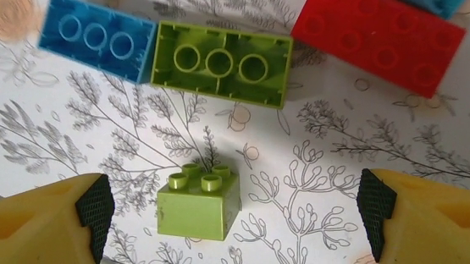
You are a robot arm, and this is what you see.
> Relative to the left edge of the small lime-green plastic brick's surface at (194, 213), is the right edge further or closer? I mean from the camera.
closer
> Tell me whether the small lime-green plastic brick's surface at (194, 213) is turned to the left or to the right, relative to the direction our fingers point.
left
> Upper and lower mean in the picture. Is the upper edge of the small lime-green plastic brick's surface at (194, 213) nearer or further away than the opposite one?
nearer
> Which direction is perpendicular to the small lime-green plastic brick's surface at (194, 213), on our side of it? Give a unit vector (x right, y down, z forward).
(-0.23, 0.20, -0.95)
